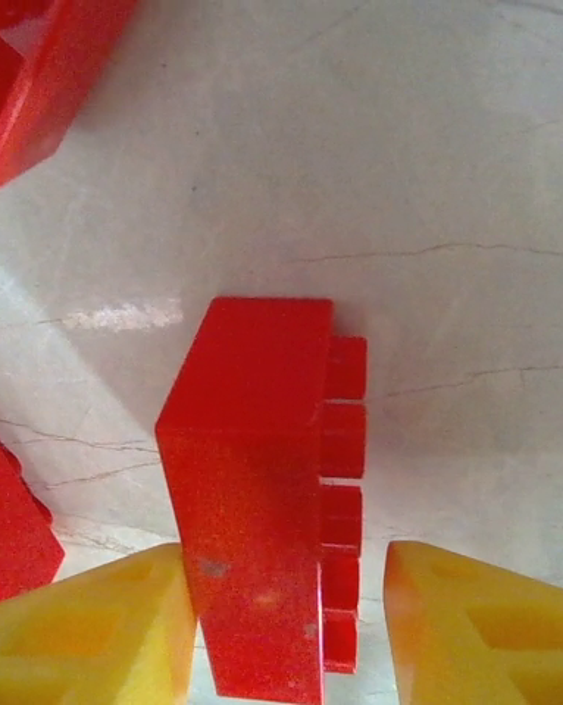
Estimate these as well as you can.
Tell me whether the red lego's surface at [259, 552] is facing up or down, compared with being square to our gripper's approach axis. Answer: Down.
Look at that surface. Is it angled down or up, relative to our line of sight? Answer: Down.
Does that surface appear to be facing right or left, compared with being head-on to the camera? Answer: Left.
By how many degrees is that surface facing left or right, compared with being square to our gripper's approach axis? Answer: Left by 7°.
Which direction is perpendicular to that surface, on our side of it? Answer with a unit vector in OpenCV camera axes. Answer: [-0.12, 0.56, -0.82]
